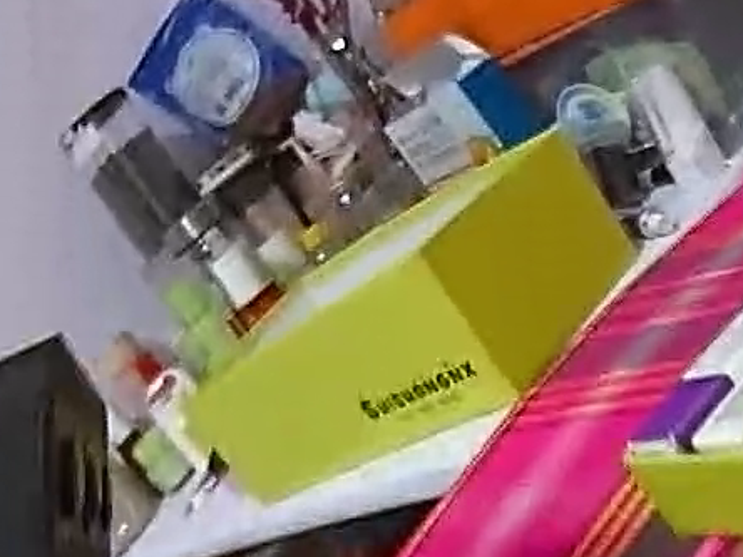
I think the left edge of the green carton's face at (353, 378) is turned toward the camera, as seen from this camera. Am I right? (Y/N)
N
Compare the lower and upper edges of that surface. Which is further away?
The lower edge
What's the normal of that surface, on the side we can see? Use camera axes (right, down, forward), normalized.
[-0.57, 0.52, -0.64]
